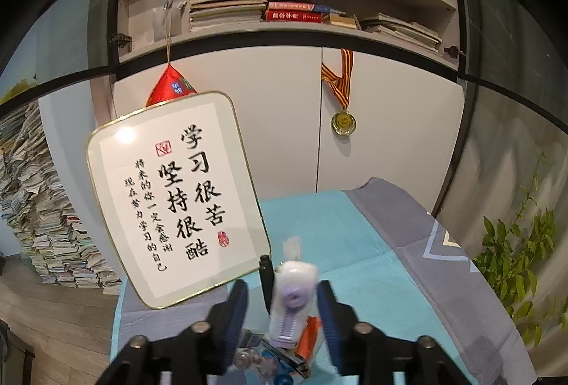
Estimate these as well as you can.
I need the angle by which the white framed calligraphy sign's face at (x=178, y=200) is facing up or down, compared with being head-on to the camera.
4 deg down

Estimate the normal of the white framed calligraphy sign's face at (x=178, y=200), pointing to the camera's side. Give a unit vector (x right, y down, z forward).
(0.45, 0.04, -0.89)

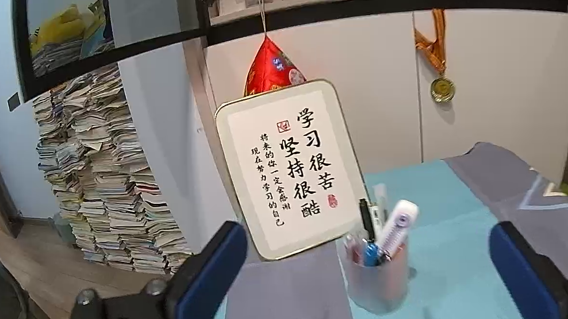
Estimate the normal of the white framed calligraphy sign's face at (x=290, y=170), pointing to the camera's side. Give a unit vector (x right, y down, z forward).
(0.08, -0.02, -1.00)

